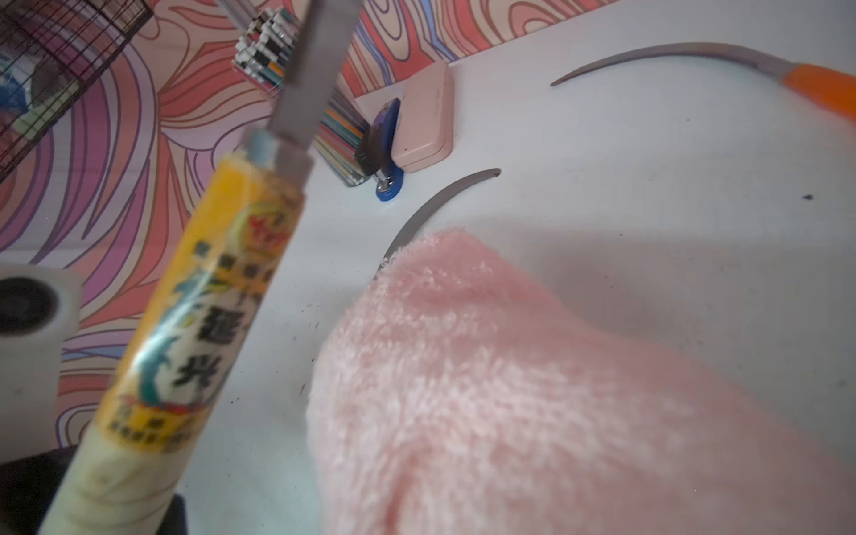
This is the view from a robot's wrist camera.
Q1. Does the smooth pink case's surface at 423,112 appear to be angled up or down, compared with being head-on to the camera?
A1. Up

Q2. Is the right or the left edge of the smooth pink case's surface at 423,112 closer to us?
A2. Right

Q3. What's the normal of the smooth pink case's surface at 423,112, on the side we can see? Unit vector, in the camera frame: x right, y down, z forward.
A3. x=-0.45, y=-0.48, z=-0.76

